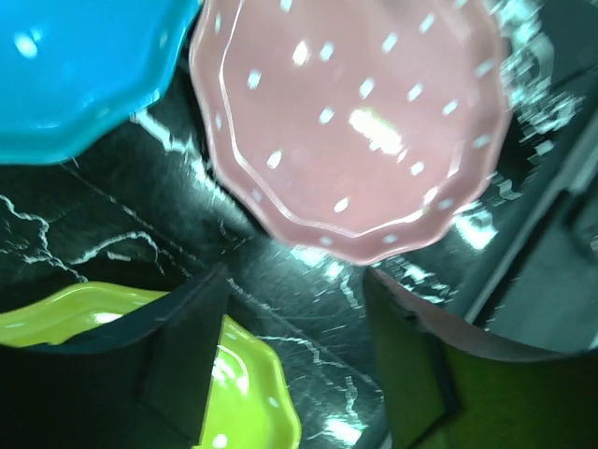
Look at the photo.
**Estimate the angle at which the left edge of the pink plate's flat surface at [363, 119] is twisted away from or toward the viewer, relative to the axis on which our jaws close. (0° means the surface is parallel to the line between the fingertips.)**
20 deg toward the viewer

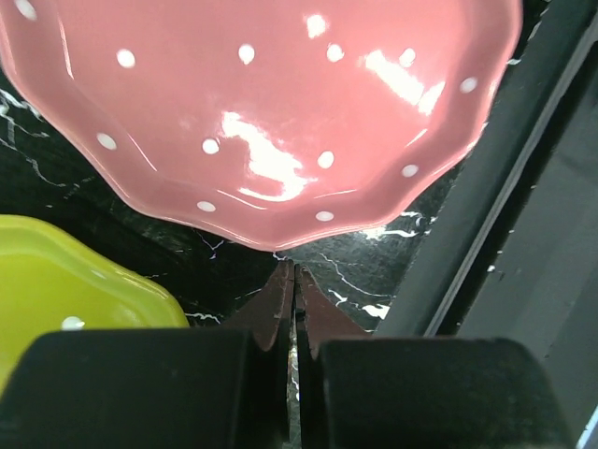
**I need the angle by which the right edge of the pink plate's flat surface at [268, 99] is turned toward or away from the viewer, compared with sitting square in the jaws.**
13 deg away from the viewer

